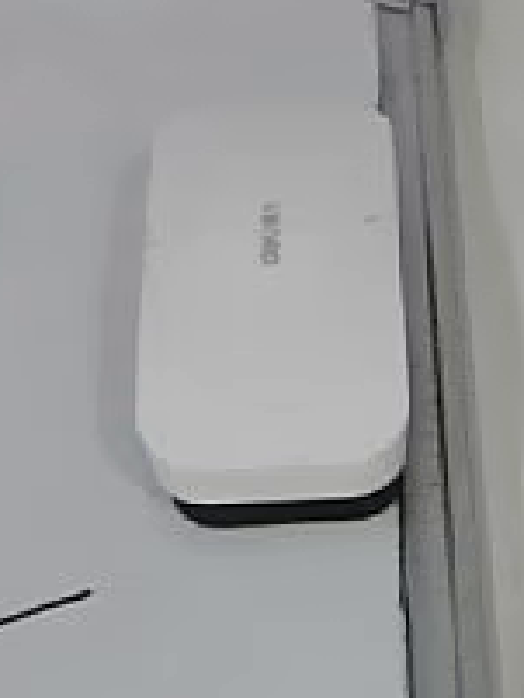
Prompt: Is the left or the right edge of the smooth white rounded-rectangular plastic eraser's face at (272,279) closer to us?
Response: right

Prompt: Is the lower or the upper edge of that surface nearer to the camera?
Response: lower

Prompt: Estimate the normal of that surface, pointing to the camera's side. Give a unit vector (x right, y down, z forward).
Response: [-0.11, -0.74, -0.66]

